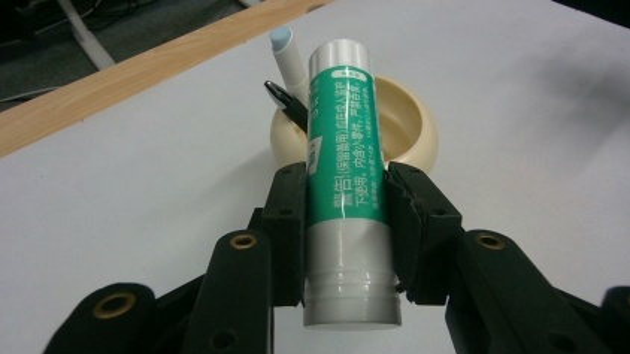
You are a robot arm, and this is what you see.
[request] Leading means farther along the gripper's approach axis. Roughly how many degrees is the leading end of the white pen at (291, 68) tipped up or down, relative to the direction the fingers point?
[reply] Down by 56 degrees
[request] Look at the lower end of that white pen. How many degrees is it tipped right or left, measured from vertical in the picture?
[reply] Right by 20 degrees
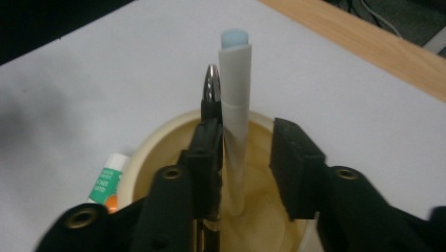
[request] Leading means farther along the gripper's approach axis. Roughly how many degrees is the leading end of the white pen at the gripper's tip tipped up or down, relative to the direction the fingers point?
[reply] Down by 64 degrees
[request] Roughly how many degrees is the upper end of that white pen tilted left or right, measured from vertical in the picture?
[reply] Left by 1 degree
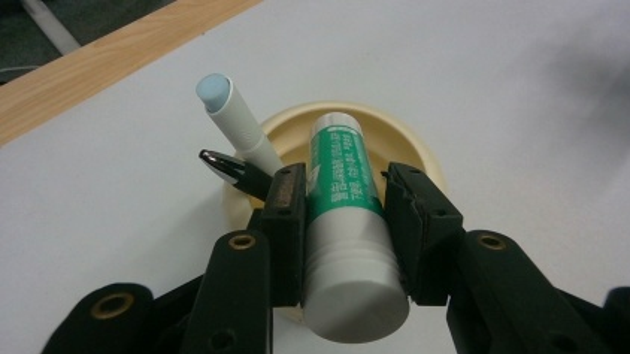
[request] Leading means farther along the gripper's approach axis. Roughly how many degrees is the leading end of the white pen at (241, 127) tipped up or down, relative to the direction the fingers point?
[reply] Down by 48 degrees
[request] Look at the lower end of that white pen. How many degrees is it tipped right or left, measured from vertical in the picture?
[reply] Right by 35 degrees
